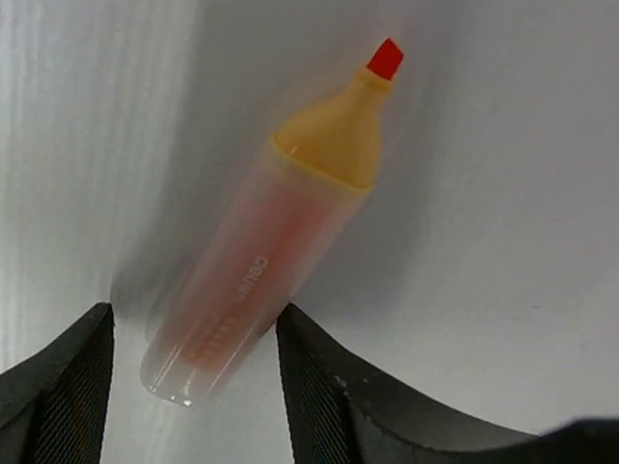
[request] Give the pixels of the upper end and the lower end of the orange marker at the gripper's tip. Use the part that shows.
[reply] (x=399, y=45) and (x=166, y=402)
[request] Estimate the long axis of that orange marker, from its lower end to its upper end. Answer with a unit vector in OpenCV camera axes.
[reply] x=0.52, y=-0.76, z=-0.39
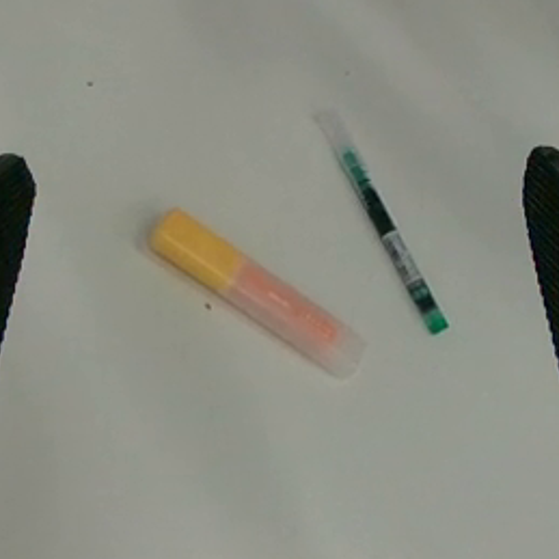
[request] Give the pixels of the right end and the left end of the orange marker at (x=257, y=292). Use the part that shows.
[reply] (x=359, y=362) and (x=158, y=224)
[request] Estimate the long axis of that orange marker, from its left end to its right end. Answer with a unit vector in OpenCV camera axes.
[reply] x=0.82, y=0.55, z=0.18
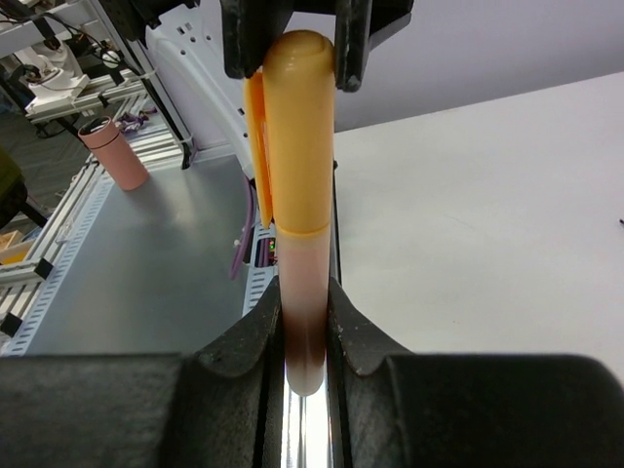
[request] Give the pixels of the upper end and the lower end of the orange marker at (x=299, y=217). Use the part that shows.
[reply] (x=291, y=31) and (x=308, y=395)
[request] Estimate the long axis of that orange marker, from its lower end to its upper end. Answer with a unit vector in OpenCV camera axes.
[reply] x=-0.02, y=-0.82, z=-0.58
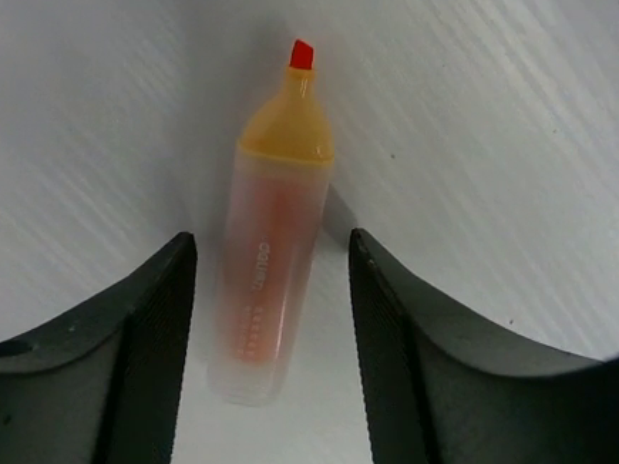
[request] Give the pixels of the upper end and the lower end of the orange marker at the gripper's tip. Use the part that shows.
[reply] (x=305, y=41) and (x=243, y=403)
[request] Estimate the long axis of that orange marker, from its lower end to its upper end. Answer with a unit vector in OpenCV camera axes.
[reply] x=0.18, y=-0.87, z=-0.45
